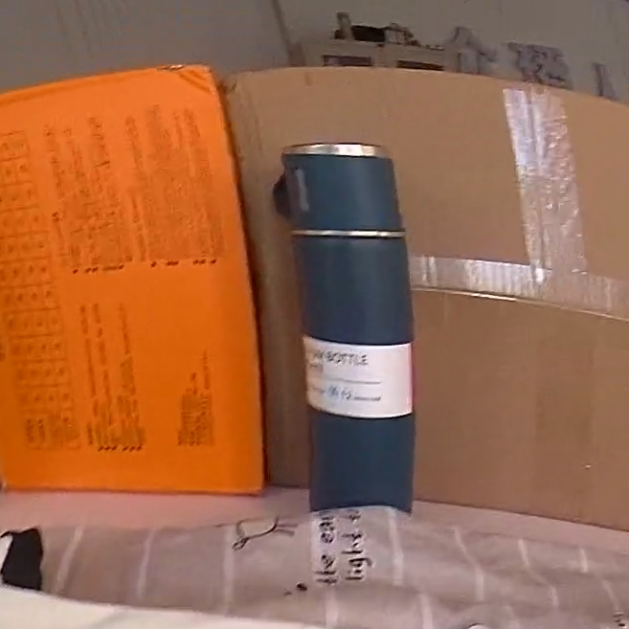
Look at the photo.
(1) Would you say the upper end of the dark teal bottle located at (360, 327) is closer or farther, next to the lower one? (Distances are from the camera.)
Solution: closer
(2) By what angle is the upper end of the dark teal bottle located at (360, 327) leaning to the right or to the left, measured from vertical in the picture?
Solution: 3° left
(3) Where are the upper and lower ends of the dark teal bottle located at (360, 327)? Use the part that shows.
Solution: (338, 143) and (361, 514)
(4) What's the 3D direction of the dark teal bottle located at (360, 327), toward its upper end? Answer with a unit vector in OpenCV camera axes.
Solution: x=-0.03, y=-0.99, z=-0.13
